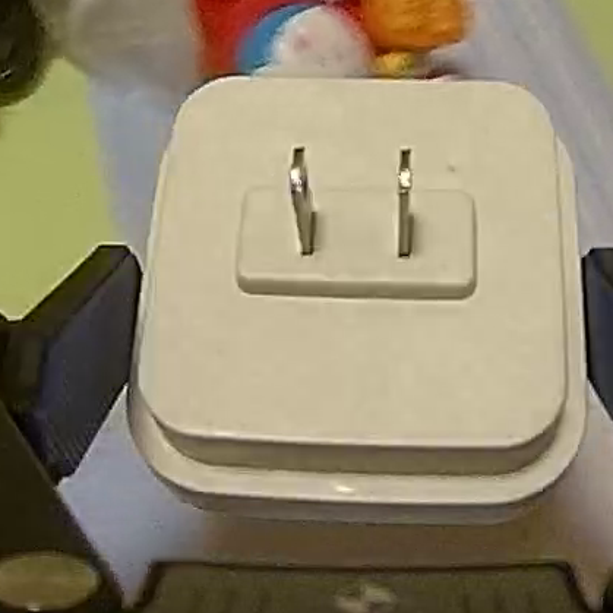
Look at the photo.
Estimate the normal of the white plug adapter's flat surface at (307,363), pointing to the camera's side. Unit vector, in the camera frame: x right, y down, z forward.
(-0.07, -0.44, -0.90)
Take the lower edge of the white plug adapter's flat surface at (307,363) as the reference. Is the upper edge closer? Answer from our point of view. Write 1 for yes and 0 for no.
0
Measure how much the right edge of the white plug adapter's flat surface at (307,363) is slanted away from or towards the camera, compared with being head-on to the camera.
4 deg towards the camera
